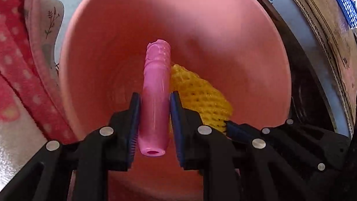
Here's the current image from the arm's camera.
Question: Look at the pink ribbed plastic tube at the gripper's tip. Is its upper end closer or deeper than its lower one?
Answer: Deeper

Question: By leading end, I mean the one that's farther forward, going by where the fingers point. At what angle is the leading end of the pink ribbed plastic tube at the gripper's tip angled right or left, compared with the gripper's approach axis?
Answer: 4 degrees right

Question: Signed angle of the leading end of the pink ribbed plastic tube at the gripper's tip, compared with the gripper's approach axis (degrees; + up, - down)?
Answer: 29

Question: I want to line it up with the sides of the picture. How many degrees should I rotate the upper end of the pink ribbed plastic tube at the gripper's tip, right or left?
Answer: Turn it 4 degrees left

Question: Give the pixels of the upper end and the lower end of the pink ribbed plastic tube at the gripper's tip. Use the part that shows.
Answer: x=159, y=39 and x=150, y=156

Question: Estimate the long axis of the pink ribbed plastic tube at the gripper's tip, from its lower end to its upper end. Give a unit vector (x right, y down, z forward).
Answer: (-0.01, -0.86, 0.50)

